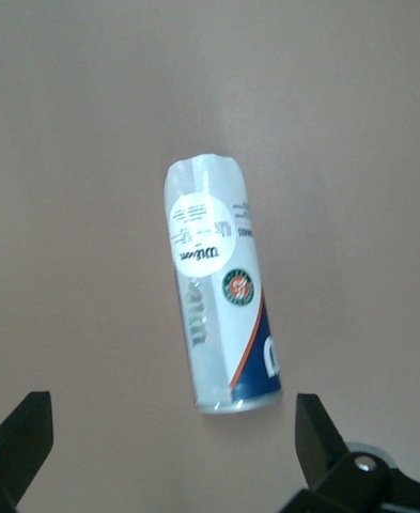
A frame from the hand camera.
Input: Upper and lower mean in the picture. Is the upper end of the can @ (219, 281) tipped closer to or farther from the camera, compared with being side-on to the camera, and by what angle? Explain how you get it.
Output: Ends: upper (198, 155); lower (241, 411)
Axis, lower to upper (right, down, forward): (-0.16, -0.98, 0.14)
Result: 5 degrees farther from the camera
